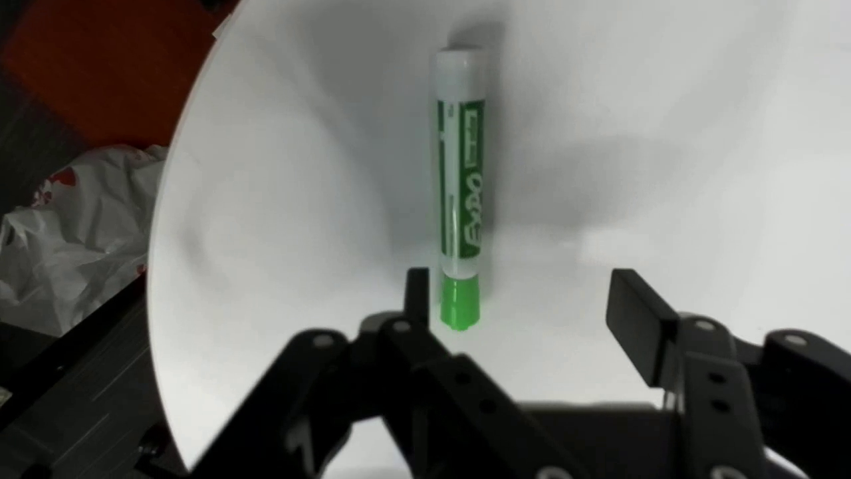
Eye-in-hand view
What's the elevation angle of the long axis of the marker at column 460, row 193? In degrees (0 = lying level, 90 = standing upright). 0 degrees
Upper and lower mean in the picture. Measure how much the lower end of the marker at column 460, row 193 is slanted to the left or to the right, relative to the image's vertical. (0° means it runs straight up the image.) 0 degrees
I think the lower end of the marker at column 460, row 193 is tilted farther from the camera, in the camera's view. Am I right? yes
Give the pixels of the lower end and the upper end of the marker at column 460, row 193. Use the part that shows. column 460, row 330 and column 460, row 48
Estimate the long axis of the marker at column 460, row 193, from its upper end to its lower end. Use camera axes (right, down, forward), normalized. (0.03, 0.92, 0.40)
